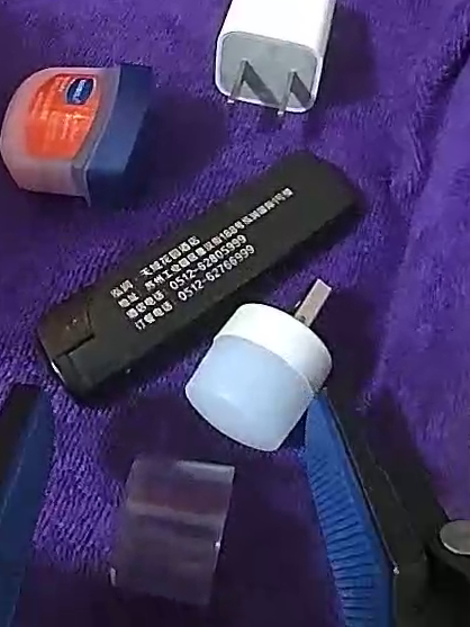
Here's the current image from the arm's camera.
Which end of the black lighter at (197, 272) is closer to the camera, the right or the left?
the left end
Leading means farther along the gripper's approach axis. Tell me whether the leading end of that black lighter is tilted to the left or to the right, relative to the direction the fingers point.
to the right
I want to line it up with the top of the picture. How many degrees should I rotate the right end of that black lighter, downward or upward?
turn it 35 degrees downward
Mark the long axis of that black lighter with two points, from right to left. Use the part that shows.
(341, 168) and (52, 373)
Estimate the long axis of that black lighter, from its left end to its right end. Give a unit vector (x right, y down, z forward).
(0.77, -0.57, 0.29)
